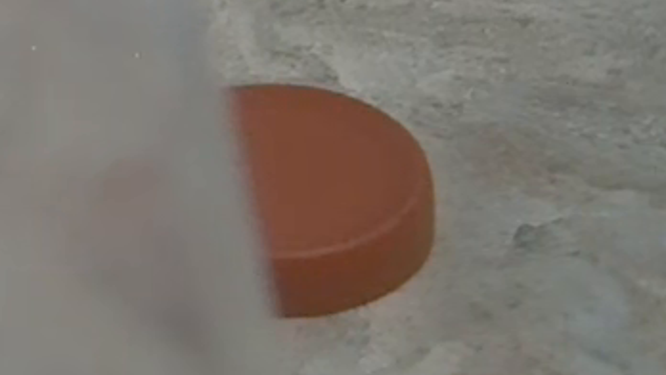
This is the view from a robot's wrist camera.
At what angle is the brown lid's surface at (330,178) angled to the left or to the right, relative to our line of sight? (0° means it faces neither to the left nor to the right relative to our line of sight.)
Right by 1°.
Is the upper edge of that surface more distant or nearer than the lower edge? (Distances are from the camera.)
More distant.
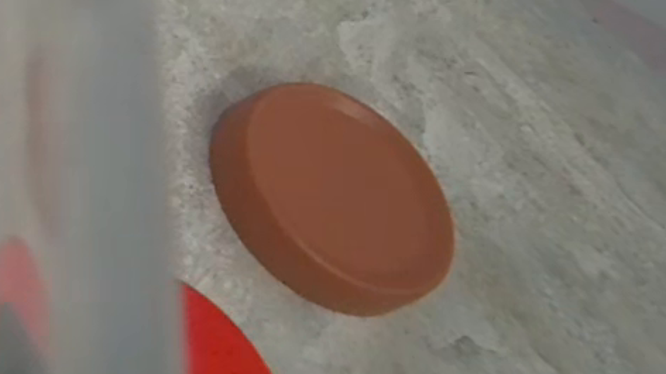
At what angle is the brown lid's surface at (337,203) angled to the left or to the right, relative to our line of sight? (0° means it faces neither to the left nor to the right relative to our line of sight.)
Right by 40°.
